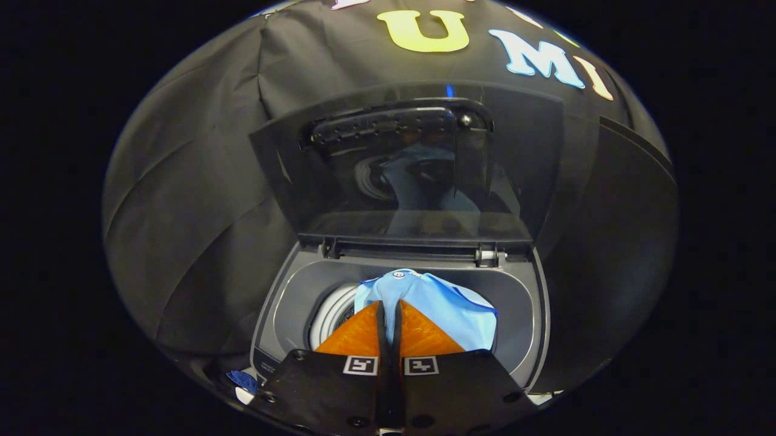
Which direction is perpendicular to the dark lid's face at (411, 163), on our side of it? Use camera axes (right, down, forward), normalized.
x=-0.23, y=0.62, z=-0.75
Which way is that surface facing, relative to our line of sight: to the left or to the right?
to the left
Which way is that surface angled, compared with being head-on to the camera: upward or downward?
downward
